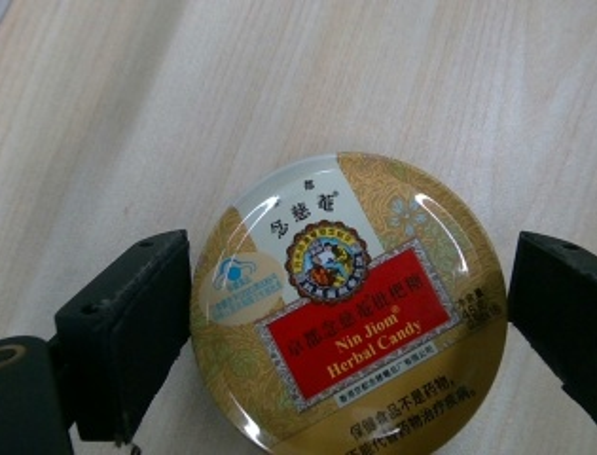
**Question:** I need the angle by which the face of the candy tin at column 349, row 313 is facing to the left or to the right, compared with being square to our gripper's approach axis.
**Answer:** Right by 3 deg.

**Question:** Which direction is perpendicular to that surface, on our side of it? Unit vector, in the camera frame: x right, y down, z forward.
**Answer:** [0.01, -0.09, -1.00]

